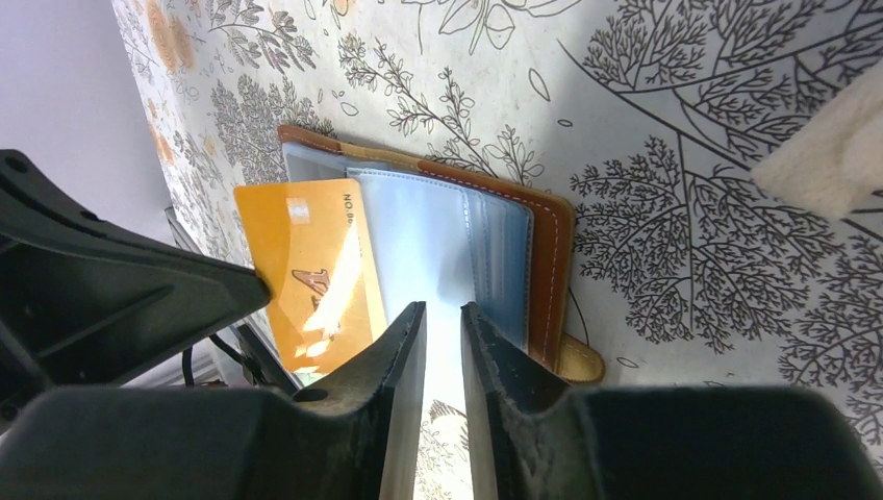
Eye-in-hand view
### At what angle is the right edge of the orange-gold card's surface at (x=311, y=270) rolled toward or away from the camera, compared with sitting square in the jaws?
Away from the camera by 3 degrees

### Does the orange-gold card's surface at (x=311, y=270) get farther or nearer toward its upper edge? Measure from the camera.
Nearer

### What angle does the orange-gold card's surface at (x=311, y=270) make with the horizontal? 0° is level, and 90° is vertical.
49 degrees

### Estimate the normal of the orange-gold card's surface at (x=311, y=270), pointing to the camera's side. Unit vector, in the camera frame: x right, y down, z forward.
[0.03, 0.38, -0.92]

